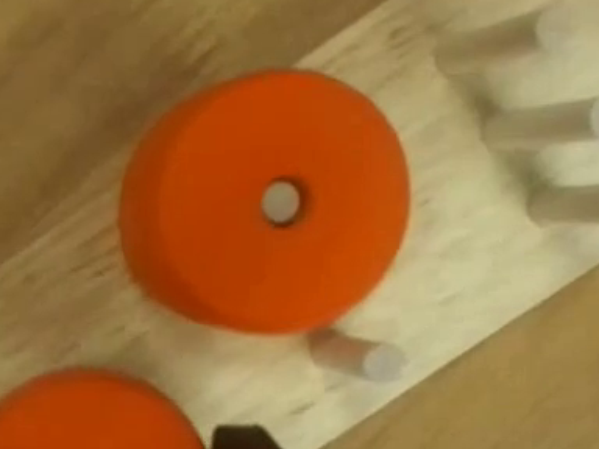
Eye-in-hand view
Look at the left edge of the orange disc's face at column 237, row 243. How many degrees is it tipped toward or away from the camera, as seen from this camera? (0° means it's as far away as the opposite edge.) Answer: Toward by 15 degrees
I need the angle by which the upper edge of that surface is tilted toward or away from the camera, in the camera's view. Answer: Toward by 1 degree
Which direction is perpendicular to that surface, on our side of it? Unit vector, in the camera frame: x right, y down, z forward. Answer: [0.30, 0.00, -0.95]
